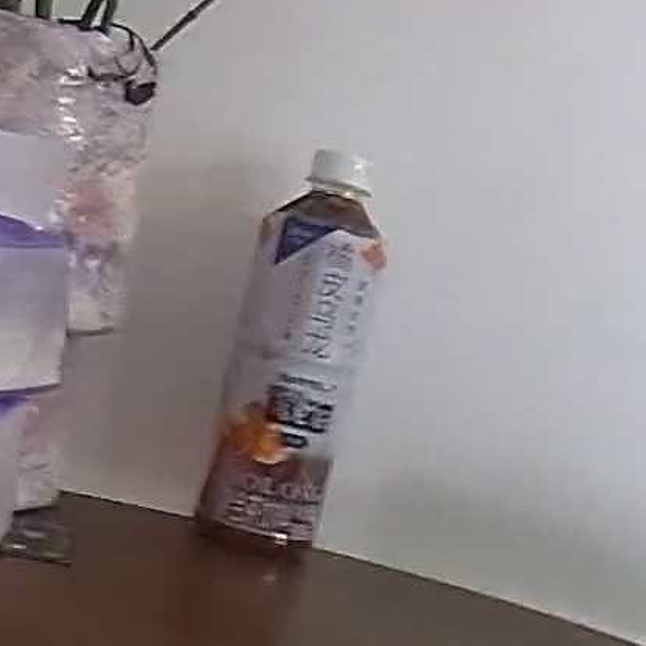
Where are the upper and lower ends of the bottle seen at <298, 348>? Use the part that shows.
<345, 152> and <250, 546>
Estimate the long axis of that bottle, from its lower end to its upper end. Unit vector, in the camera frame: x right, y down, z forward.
[0.25, -0.97, 0.00]
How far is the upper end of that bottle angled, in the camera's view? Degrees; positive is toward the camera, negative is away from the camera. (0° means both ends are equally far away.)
2
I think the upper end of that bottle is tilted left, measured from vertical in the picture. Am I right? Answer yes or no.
no
